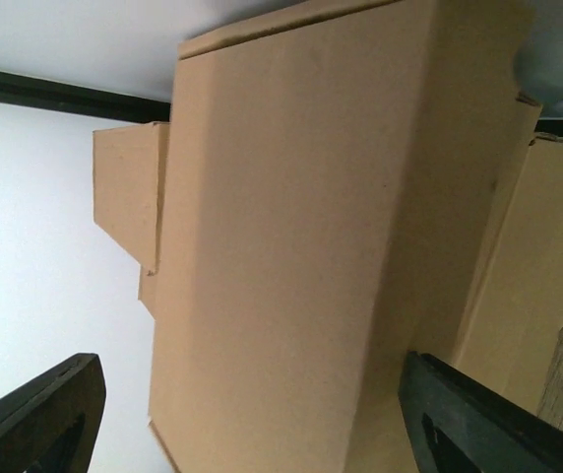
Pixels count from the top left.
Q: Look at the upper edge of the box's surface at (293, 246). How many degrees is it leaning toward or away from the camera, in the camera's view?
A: Toward by 4 deg
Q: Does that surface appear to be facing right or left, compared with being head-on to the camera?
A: Left
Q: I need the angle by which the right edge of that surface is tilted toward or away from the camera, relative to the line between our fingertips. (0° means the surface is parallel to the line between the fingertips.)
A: Toward by 55 deg
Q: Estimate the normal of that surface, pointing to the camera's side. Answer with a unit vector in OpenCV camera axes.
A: (-0.77, 0.03, -0.63)
